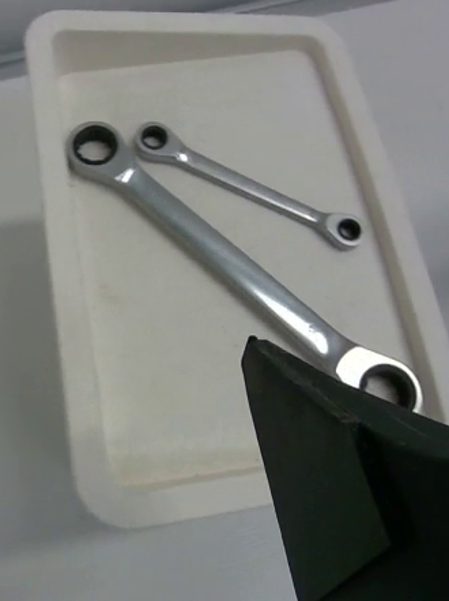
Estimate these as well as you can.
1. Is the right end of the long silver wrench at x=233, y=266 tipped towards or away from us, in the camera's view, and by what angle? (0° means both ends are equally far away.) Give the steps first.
Ends: right x=414, y=416; left x=71, y=132
Axis, left to right (right, down, forward): (0.76, 0.65, -0.01)
Result: 3° towards us
